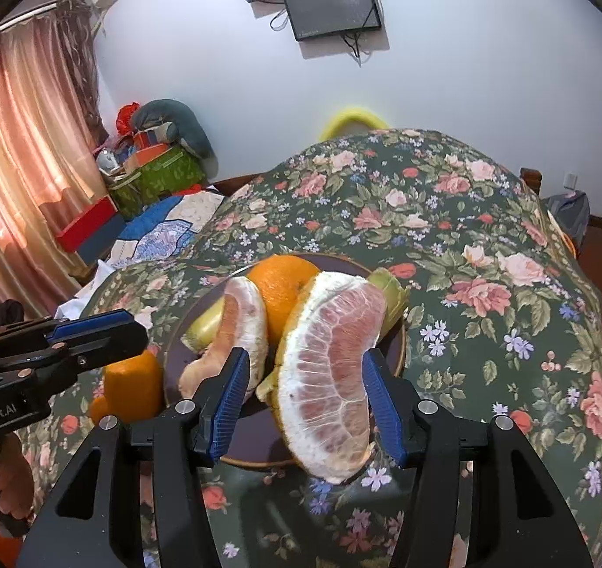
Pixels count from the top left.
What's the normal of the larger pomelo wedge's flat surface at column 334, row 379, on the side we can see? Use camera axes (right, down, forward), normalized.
[0.25, -0.35, -0.90]
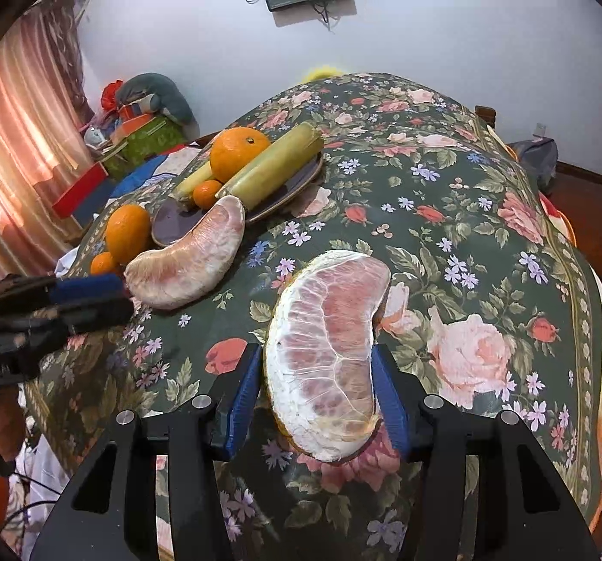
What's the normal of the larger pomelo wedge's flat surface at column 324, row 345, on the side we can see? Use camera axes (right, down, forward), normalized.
[0.19, -0.60, -0.78]
